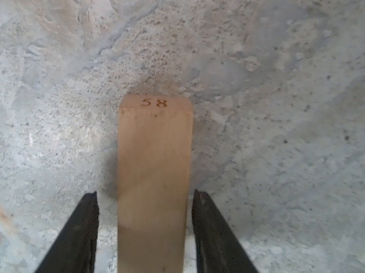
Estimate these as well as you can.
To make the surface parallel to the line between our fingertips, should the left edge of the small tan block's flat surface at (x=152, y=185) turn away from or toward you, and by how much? Turn it 4 degrees toward me
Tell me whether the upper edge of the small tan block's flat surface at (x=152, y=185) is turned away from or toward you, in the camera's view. Toward
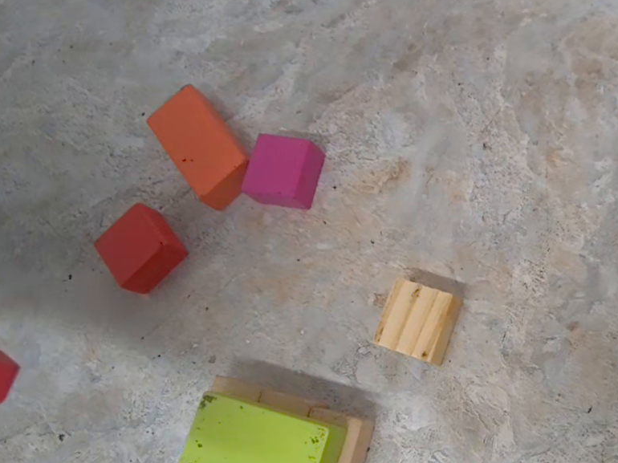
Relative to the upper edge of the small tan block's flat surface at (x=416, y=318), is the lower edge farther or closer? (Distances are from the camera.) Closer
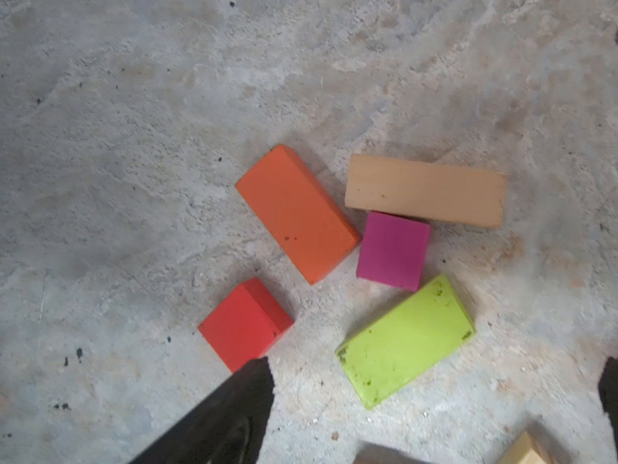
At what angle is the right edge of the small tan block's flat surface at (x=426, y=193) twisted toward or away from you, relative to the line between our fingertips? 4 degrees toward
